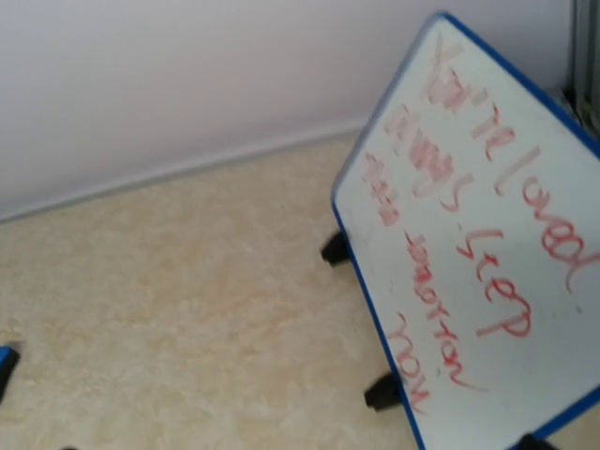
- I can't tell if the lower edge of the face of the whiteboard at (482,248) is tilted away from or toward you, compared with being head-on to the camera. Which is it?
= toward
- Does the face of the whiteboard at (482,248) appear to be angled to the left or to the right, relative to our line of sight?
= left
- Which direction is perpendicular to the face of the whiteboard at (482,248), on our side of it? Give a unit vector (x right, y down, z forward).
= x=-0.90, y=-0.15, z=-0.42
